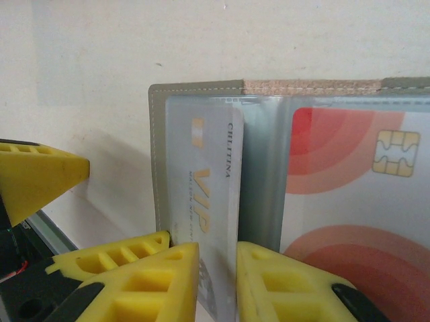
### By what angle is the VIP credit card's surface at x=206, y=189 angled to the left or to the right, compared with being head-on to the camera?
53 degrees to the left

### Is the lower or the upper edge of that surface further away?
the lower edge

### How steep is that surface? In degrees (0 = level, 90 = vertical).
11 degrees

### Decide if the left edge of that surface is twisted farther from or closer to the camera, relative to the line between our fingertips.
farther from the camera

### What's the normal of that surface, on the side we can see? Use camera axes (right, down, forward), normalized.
(-0.77, 0.12, -0.63)

